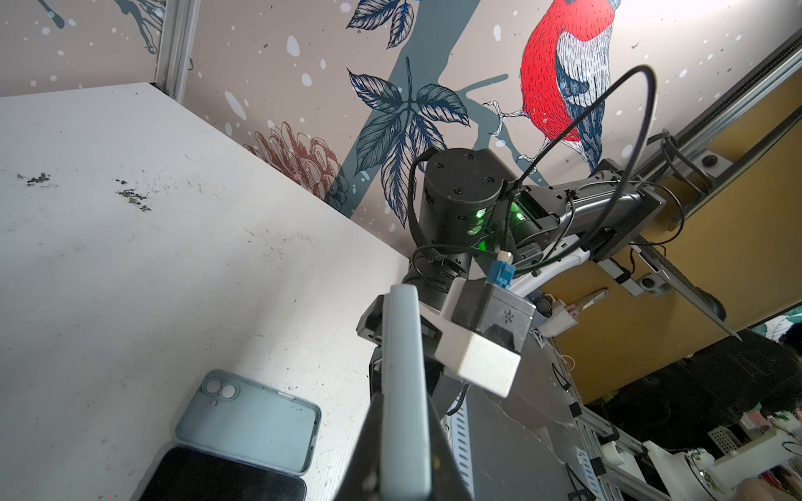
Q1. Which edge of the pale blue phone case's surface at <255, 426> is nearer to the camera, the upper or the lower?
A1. Lower

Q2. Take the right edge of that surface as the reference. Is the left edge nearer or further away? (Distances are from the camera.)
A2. Nearer

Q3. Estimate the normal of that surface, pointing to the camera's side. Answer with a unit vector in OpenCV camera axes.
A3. (0.57, -0.66, -0.50)

